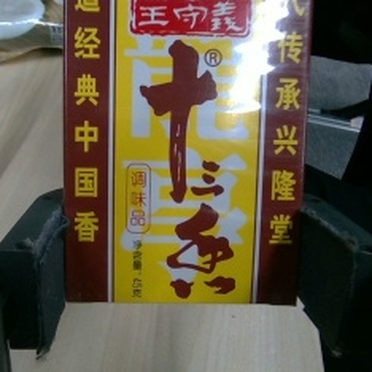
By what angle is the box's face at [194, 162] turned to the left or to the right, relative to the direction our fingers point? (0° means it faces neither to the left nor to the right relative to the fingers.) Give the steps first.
Normal (right, down, forward): [0.11, 0.07, -0.99]
Fingers: [-0.11, -0.29, 0.95]
Result: 0°
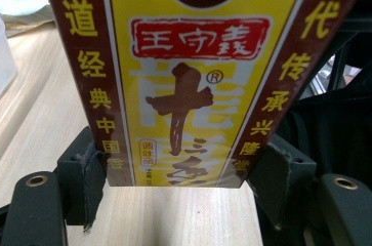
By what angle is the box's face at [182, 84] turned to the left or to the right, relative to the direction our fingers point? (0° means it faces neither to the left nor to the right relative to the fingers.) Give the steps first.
Normal (right, down, forward): [0.07, 0.72, -0.69]
Fingers: [-0.13, -0.30, 0.94]
Result: left by 2°
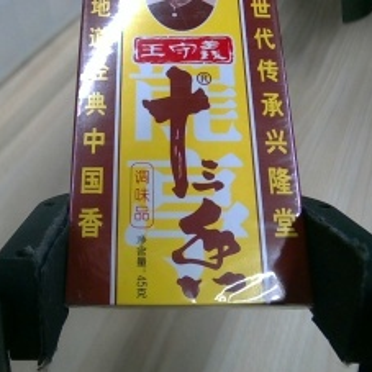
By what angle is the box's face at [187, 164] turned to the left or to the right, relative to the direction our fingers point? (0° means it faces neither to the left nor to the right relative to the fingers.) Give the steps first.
Normal (right, down, forward): [0.09, -0.30, -0.95]
Fingers: [-0.09, -0.27, 0.96]
Result: 0°
